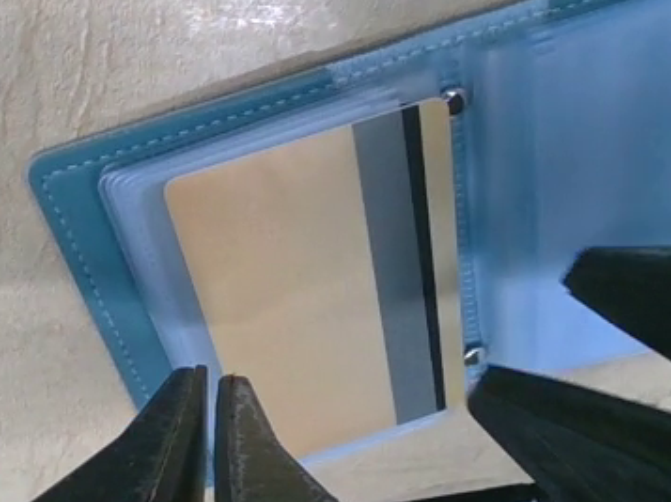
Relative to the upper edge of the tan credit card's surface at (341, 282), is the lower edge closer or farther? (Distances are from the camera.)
Farther
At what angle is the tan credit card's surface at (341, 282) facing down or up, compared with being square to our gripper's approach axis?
14° up
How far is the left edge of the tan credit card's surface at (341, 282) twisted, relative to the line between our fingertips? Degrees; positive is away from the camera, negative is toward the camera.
-11
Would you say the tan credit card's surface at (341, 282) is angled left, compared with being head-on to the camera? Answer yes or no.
No
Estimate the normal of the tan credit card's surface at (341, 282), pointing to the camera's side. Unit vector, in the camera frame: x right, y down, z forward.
(0.28, 0.55, -0.79)
